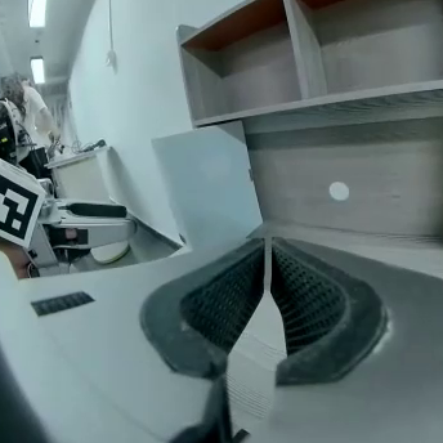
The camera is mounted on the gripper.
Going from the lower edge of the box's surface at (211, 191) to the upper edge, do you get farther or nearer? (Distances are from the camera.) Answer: Nearer.
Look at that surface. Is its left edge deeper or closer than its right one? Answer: Closer.
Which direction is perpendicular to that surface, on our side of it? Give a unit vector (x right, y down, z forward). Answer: (0.61, 0.27, -0.74)
